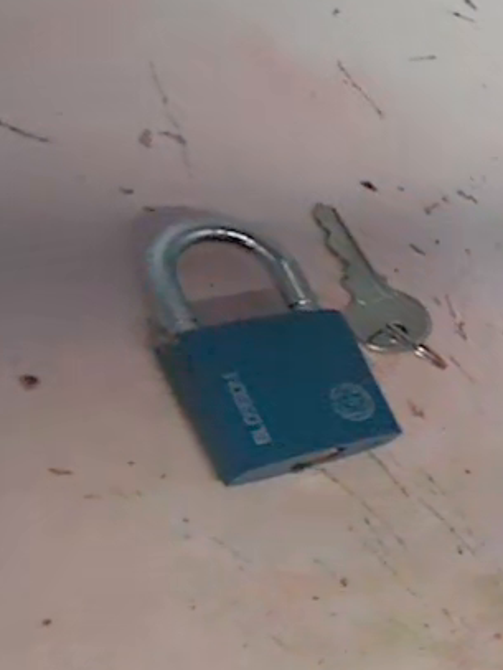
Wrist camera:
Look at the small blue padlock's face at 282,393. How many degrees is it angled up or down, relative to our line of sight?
up by 25°
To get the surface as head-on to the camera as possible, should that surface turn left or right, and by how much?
turn it left by 20°
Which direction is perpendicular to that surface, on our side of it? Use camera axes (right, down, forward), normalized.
[0.31, -0.43, -0.85]
